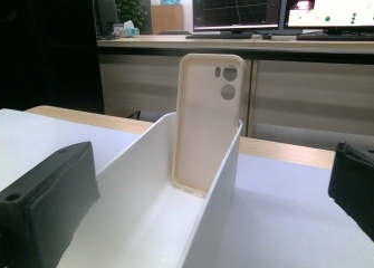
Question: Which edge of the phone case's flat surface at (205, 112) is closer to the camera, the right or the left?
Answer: Right.

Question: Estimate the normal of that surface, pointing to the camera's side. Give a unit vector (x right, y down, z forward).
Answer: [-0.47, 0.20, -0.86]

